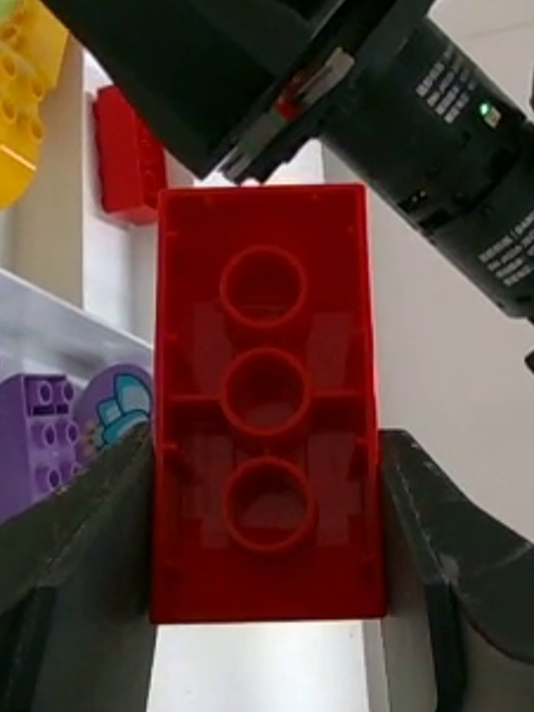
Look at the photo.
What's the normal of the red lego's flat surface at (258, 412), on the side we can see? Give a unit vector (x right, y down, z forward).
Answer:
[-0.07, -0.27, -0.96]
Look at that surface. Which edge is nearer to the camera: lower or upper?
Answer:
The lower edge
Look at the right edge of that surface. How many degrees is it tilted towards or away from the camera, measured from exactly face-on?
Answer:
Towards the camera by 5 degrees
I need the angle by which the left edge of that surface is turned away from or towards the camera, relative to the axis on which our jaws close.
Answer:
0 degrees
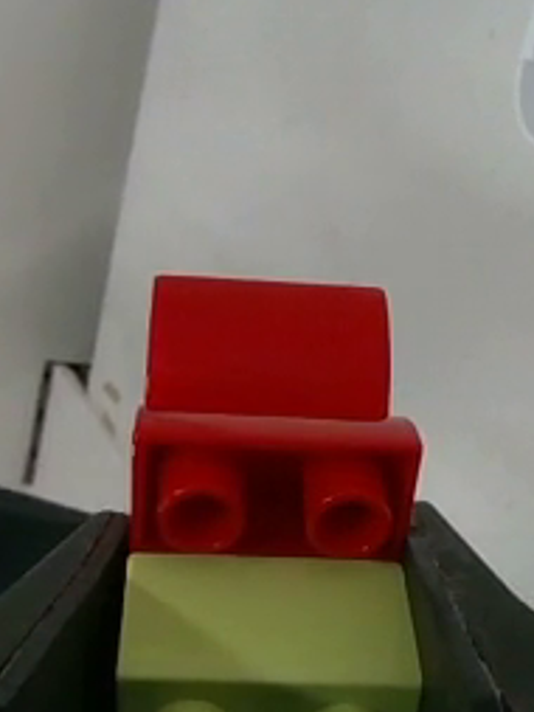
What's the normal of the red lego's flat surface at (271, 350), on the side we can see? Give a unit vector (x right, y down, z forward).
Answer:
[0.01, -0.52, -0.85]
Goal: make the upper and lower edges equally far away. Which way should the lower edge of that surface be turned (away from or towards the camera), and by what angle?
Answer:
Turn it away from the camera by 32 degrees
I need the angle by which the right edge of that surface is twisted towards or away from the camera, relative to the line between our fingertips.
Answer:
Away from the camera by 3 degrees
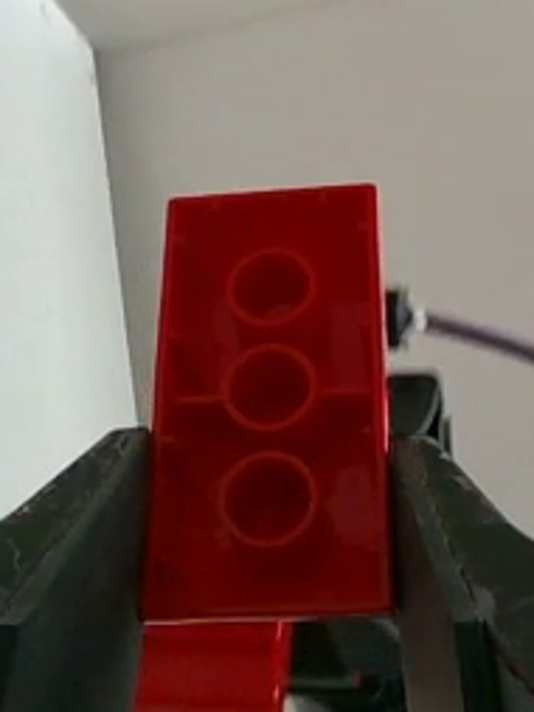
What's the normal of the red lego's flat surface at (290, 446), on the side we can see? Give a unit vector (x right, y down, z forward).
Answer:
[-0.13, -0.45, -0.88]
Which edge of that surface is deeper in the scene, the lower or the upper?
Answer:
The upper edge
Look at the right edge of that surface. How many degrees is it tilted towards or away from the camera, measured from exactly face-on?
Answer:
Towards the camera by 7 degrees
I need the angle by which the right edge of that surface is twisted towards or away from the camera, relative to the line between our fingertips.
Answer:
Towards the camera by 4 degrees
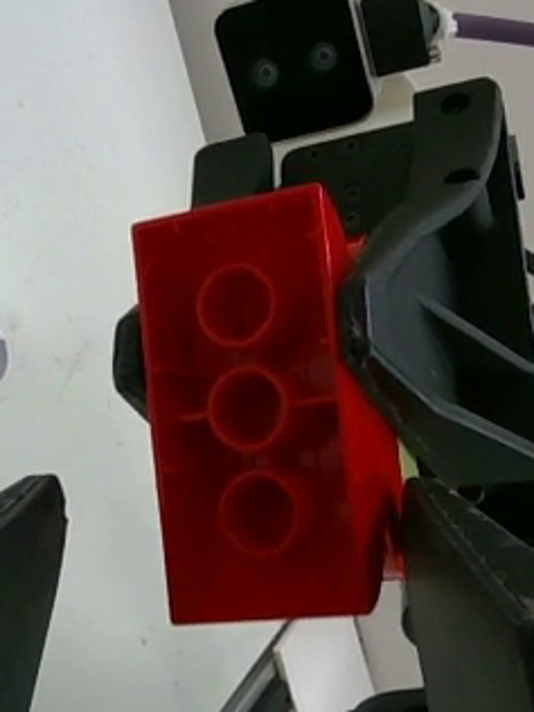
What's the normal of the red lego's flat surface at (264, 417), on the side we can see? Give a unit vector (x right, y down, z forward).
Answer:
[-0.26, -0.04, -0.96]
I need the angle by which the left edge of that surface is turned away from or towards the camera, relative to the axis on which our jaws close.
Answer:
Away from the camera by 14 degrees
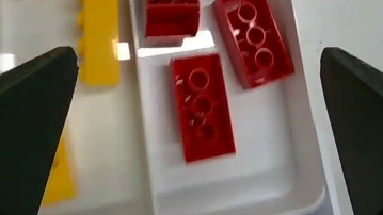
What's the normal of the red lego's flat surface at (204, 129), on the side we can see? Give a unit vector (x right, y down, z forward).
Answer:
[0.12, 0.00, -0.99]
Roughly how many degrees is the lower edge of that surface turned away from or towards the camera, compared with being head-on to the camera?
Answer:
Away from the camera by 3 degrees
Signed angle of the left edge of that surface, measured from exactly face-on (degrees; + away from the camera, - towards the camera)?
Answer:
-9
